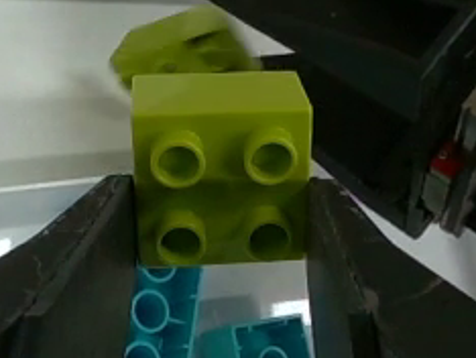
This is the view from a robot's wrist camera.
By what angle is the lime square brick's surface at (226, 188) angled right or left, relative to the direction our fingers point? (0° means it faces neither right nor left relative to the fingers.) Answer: Right by 7 degrees
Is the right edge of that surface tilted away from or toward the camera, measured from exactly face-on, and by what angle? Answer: Away by 4 degrees
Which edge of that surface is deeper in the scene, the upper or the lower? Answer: Lower
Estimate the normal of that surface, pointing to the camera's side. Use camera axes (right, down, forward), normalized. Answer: [0.07, 0.46, -0.89]
